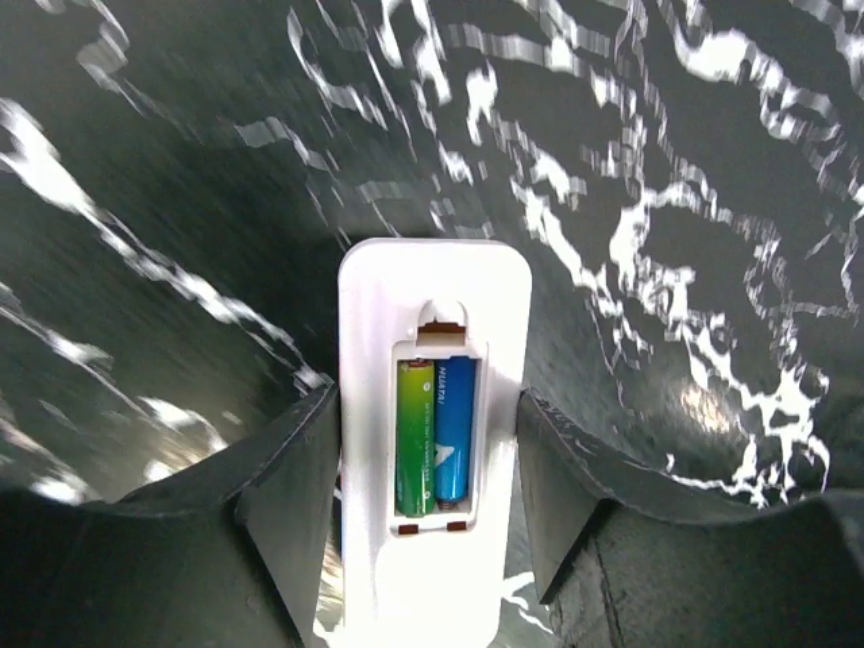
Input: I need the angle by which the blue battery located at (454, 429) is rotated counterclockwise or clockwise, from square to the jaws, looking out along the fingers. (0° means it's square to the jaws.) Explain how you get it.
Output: Ends: upper (456, 356); lower (452, 506)
Axis, lower to upper (right, down, forward): (0.01, -0.98, -0.20)
Fingers: (0.01, -0.76, 0.66)
Result: 0°
